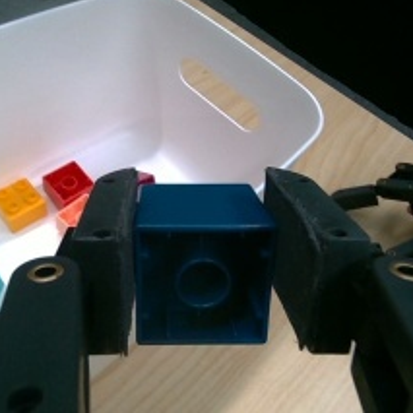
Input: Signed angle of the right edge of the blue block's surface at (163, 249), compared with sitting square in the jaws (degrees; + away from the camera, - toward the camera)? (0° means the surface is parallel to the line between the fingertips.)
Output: 4
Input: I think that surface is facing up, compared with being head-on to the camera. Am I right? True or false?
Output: False
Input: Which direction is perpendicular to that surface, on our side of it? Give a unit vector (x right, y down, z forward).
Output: (0.18, 0.33, -0.93)
